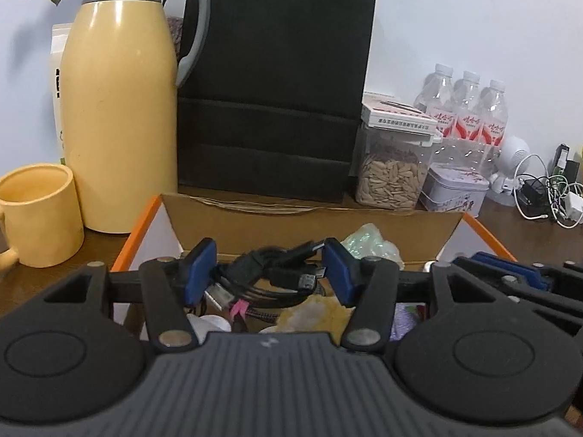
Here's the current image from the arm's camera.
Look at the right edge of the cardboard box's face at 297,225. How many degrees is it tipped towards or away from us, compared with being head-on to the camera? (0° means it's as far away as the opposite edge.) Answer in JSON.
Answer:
{"direction": "away", "degrees": 8}
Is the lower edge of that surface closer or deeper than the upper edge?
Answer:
Deeper
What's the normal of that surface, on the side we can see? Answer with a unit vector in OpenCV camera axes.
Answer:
[0.10, 0.54, -0.83]
